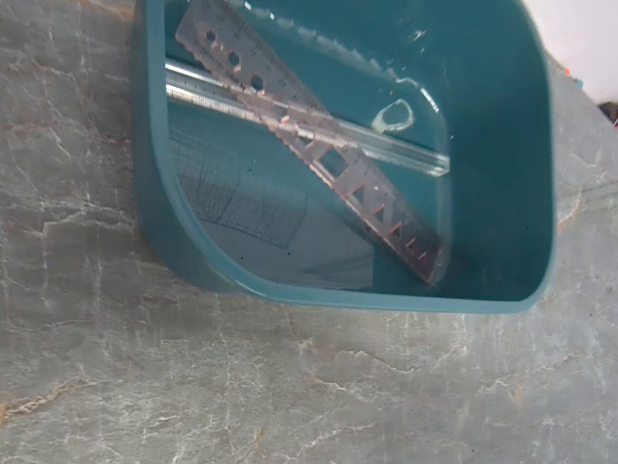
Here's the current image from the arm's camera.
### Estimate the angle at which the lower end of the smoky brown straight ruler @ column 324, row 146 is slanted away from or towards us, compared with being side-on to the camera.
21° away from us

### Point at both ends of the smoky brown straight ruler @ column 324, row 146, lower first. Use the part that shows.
column 446, row 273 and column 188, row 5

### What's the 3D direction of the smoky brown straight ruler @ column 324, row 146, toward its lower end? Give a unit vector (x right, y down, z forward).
[0.70, 0.59, 0.40]

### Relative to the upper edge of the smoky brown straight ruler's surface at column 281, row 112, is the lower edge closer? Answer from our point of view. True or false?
True

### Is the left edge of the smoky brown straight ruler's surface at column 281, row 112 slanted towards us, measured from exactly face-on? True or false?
True

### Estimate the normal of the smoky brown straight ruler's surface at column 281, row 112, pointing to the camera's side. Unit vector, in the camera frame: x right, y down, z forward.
[0.64, -0.24, -0.73]

